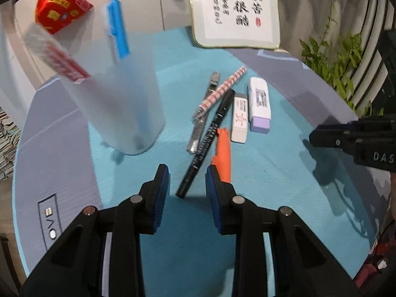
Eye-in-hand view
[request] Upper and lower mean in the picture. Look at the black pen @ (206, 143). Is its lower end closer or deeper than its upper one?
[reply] Closer.
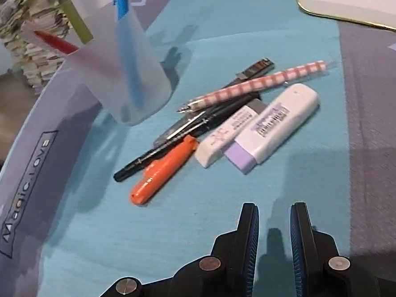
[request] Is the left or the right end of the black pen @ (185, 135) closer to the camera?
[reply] Right.
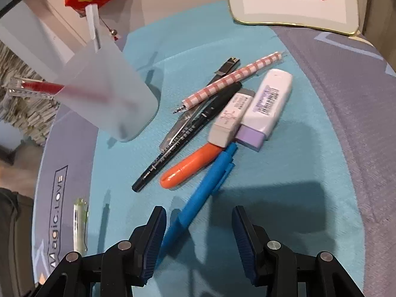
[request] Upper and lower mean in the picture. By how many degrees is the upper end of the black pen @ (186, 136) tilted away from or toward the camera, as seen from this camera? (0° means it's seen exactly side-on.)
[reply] 3° away.
